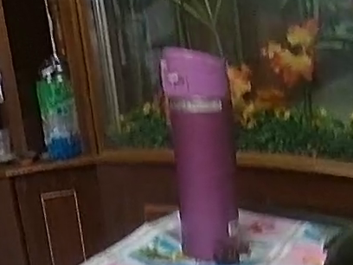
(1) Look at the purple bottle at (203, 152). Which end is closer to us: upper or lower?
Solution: Upper.
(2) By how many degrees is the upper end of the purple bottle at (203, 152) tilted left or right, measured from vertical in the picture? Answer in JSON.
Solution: {"direction": "left", "degrees": 5}
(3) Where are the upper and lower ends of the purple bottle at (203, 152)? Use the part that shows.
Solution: (192, 46) and (210, 261)
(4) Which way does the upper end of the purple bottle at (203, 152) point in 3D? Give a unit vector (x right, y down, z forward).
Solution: [-0.08, -0.99, -0.11]
